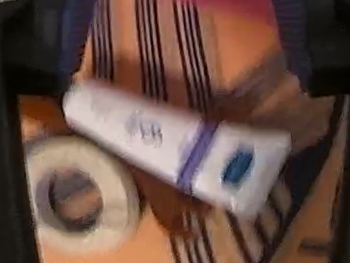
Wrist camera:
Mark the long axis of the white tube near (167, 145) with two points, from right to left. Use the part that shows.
(274, 184) and (65, 94)
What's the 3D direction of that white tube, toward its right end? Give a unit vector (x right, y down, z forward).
(0.88, 0.41, -0.24)
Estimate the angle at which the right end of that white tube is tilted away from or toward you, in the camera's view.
14° toward
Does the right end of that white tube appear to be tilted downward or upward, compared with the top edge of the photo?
down
